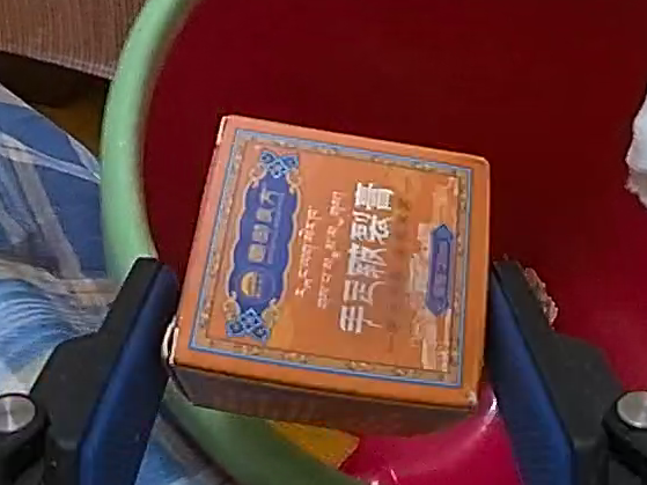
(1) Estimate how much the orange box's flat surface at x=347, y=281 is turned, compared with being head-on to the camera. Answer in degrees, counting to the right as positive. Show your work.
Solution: Normal (right, down, forward): [0.10, -0.35, -0.93]
Result: 8
